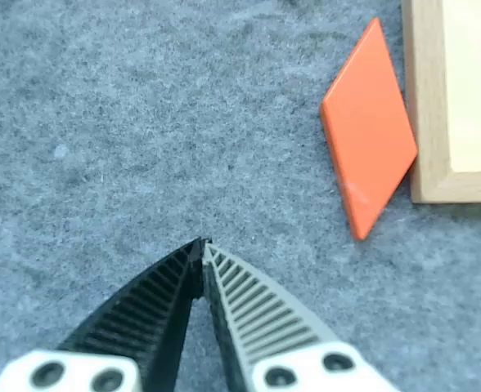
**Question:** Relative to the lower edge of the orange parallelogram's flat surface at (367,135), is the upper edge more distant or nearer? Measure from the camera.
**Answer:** more distant

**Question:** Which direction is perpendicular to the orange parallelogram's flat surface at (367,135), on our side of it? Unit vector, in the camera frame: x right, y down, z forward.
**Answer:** [-0.03, -0.10, -0.99]

